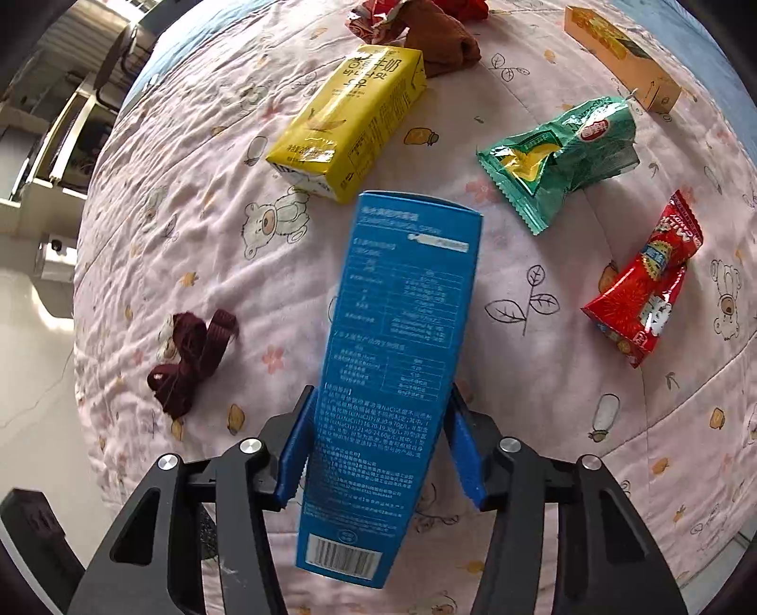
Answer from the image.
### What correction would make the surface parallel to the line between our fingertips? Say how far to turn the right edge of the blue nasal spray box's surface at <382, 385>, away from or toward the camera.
turn it 7 deg away from the camera

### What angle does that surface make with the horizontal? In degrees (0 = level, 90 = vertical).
9 deg

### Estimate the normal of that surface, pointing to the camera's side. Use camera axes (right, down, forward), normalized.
(-0.11, -0.06, -0.99)

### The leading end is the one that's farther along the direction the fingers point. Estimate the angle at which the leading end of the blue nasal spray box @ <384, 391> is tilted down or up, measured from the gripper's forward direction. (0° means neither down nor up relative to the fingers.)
75 deg up

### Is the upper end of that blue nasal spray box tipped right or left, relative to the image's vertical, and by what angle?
12 deg right

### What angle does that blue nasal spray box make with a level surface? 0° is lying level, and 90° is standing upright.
1 deg

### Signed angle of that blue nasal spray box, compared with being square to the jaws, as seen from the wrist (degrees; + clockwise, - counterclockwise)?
12

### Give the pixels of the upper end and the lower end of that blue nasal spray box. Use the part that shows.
<422, 195> and <339, 581>

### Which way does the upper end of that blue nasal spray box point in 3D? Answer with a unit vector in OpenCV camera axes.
(0.20, -0.98, 0.04)

